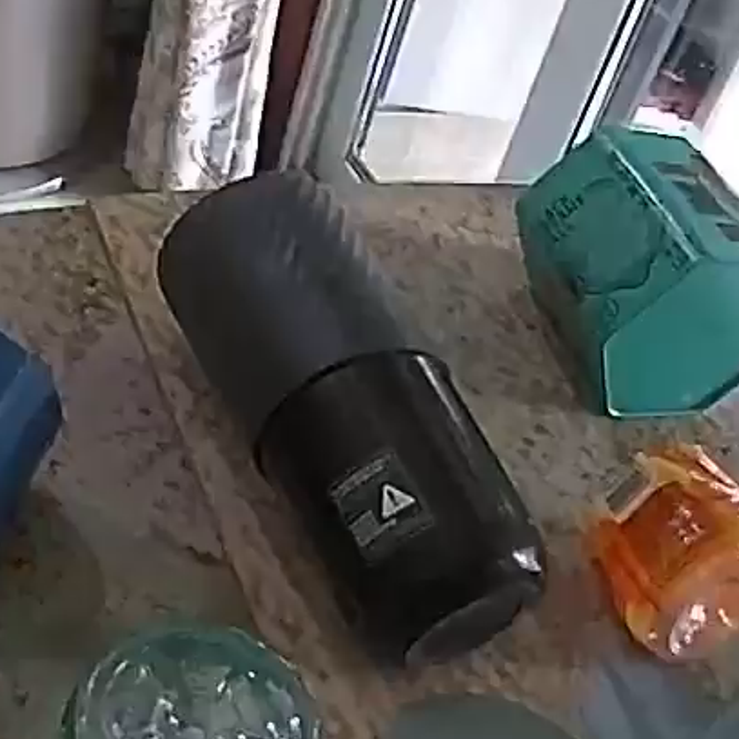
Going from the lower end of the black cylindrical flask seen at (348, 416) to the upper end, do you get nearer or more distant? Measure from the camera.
more distant
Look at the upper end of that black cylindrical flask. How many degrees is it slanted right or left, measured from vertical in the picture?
left by 31°
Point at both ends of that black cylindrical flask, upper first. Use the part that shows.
(208, 193) and (481, 645)
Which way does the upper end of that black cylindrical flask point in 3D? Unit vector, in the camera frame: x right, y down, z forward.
(-0.46, -0.74, 0.48)
